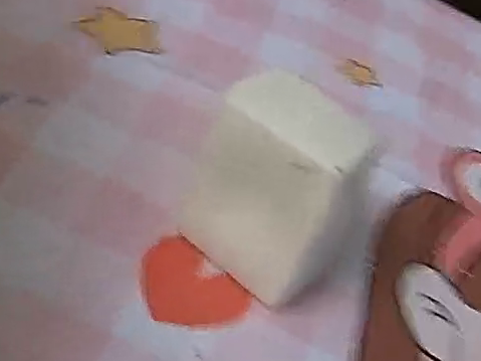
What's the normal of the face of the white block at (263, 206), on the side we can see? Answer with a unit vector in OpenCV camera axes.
[-0.54, 0.40, -0.74]
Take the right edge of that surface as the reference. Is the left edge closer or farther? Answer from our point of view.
Farther
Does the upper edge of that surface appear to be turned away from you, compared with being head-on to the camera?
Nope
